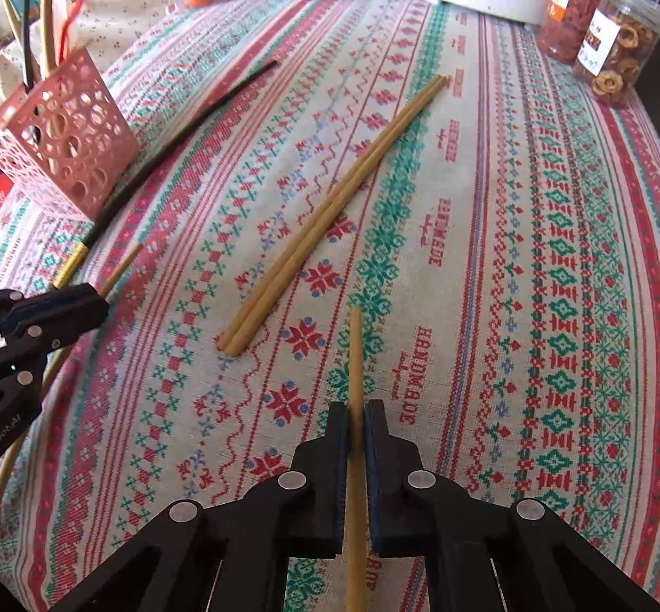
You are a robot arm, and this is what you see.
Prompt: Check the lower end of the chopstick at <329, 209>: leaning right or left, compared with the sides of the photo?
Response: left

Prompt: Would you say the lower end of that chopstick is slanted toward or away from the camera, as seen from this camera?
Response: toward the camera

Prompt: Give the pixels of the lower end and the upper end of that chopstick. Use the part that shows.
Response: <227, 353> and <443, 76>

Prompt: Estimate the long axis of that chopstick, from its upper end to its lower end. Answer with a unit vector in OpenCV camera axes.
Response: (-0.53, 0.81, -0.25)

